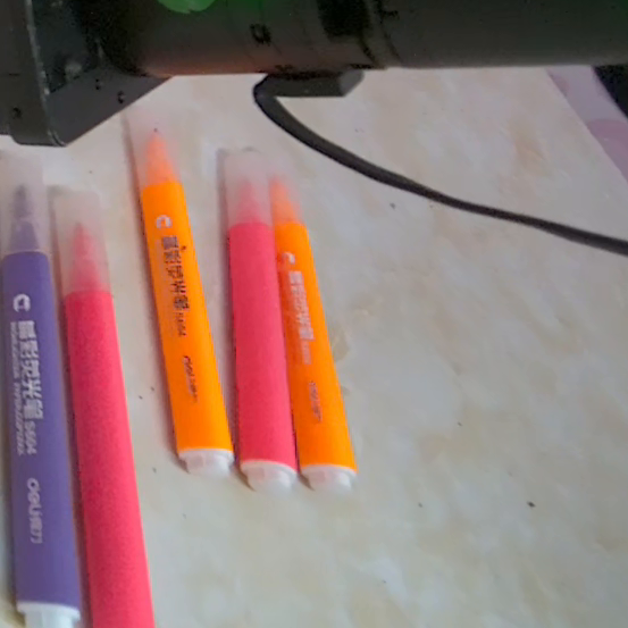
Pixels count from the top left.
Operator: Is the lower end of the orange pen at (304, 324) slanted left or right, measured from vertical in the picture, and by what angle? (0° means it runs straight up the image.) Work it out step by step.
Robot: Ends: lower (330, 490); upper (280, 174)
Result: 9° right
